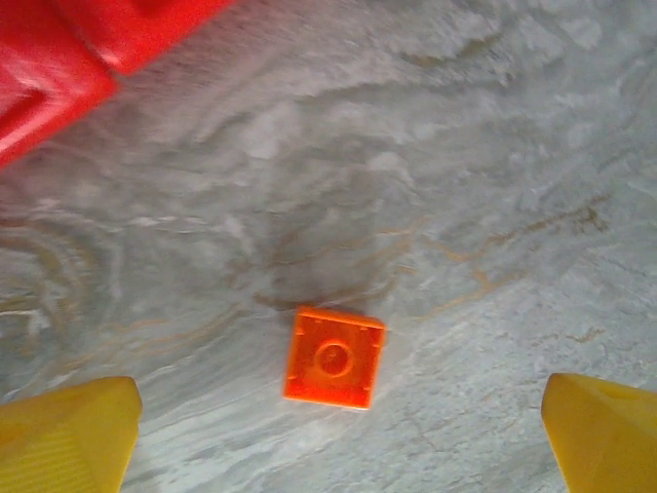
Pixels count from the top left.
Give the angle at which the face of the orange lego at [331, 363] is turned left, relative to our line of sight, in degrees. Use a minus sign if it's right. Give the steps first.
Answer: Normal (right, down, forward): x=0.07, y=0.03, z=-1.00
Result: -5
